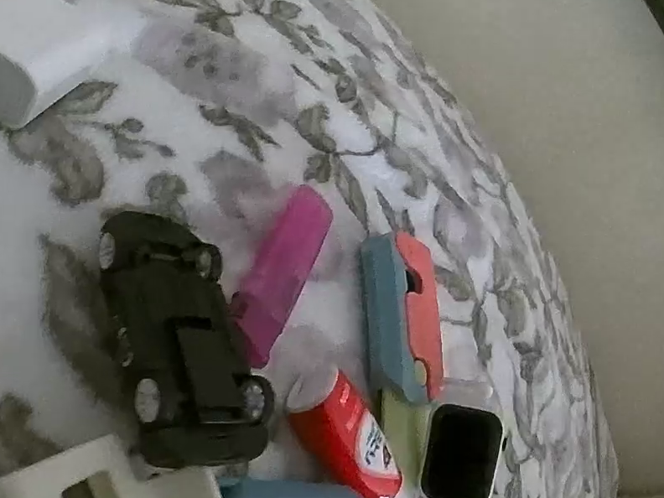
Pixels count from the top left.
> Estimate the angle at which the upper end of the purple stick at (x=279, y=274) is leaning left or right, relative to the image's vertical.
23 deg right
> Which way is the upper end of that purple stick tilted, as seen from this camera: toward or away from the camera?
away
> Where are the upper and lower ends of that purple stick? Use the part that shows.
(x=313, y=188) and (x=241, y=359)
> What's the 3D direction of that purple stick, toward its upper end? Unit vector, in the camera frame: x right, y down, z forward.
(0.25, -0.65, 0.72)
